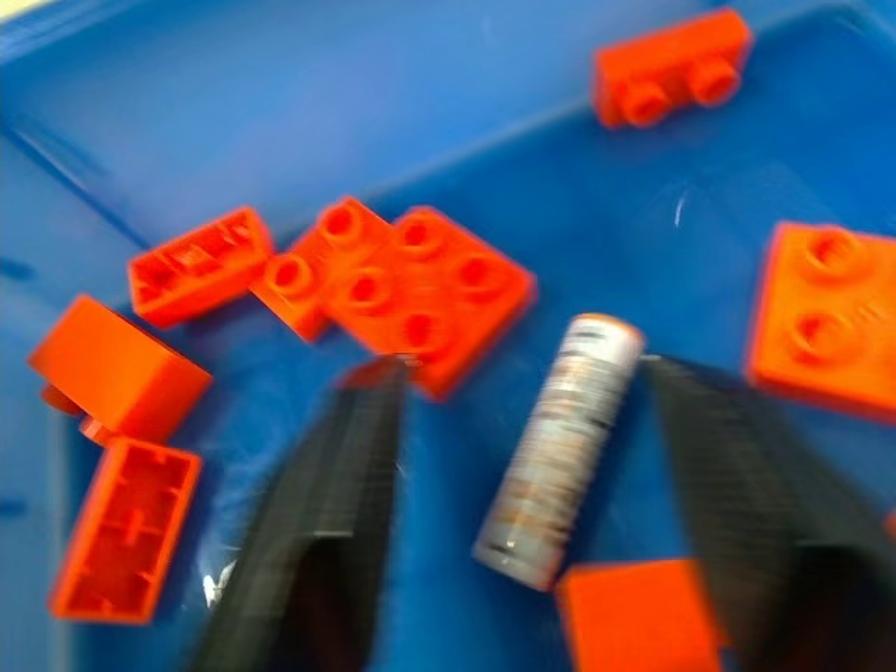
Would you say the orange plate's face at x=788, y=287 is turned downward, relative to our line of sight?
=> no
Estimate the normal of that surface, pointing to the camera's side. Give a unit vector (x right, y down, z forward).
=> x=-0.21, y=-0.43, z=-0.88
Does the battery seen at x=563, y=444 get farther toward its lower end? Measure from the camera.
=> no
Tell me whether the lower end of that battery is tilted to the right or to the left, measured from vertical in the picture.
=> to the left
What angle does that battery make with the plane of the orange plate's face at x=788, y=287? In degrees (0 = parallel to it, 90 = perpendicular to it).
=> 1°
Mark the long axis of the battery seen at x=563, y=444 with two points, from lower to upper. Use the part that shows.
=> x=510, y=576 and x=613, y=317
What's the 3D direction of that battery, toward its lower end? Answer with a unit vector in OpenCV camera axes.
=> x=-0.42, y=0.85, z=-0.30
